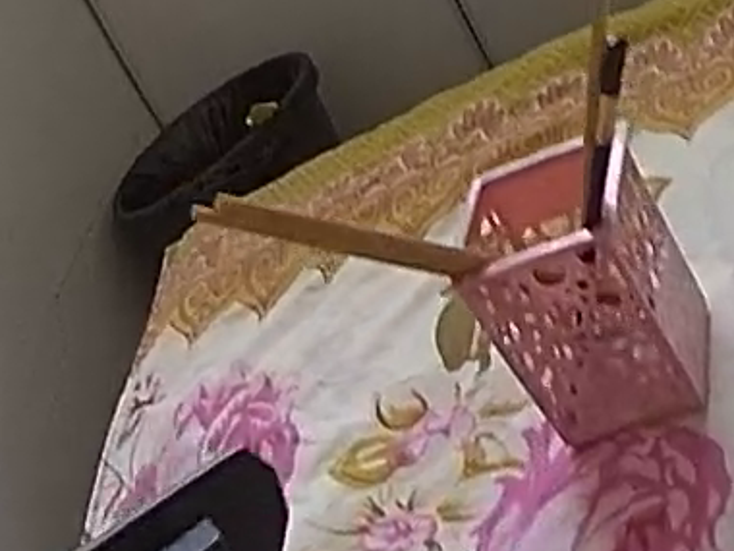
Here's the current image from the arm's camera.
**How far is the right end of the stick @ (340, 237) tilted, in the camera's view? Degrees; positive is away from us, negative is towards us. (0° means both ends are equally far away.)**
28

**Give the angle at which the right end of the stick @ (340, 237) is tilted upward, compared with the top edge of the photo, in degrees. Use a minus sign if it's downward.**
-13

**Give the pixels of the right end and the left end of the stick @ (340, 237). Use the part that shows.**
(484, 269) and (197, 204)

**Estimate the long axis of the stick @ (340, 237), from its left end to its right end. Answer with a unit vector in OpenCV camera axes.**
x=0.86, y=0.16, z=0.48

